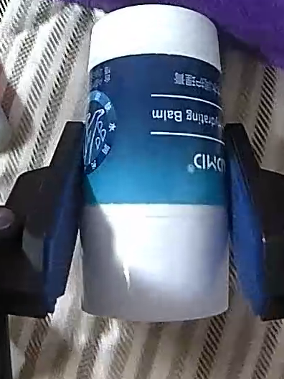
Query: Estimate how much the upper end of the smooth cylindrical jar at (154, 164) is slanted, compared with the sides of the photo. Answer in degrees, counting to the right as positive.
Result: 0
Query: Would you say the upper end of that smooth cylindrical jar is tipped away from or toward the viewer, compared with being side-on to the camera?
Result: away
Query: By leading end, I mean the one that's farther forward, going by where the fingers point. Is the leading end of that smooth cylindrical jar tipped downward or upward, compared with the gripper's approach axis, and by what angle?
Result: 46° up
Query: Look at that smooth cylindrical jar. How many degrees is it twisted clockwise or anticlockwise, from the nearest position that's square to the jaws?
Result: 1° clockwise
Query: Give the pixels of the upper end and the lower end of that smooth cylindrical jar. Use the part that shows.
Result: (155, 5) and (153, 321)
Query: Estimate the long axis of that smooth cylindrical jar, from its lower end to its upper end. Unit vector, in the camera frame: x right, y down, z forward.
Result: (0.02, -0.99, 0.14)
